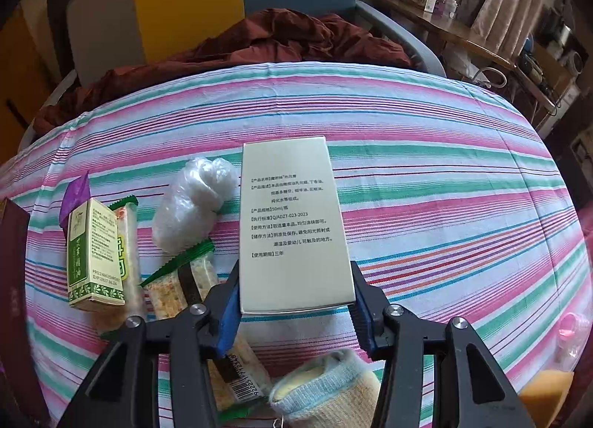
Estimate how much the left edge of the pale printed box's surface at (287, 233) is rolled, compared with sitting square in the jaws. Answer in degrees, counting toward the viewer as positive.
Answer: -1
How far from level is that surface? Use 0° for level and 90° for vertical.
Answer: 3 degrees.
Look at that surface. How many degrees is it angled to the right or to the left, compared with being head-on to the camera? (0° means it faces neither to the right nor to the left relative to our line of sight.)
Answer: To the left by 3 degrees.
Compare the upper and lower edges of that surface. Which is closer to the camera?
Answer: The lower edge.
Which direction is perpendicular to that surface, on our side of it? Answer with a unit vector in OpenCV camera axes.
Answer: (-0.01, -0.44, -0.90)
